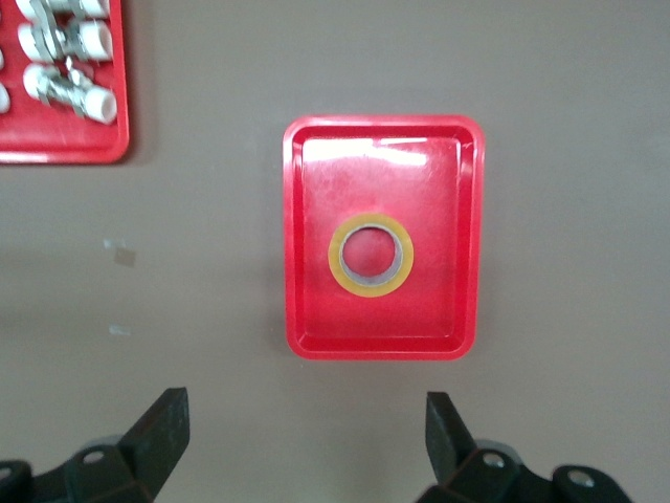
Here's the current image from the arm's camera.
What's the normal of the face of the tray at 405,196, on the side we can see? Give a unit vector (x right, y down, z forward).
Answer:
(-0.04, 0.13, -0.99)
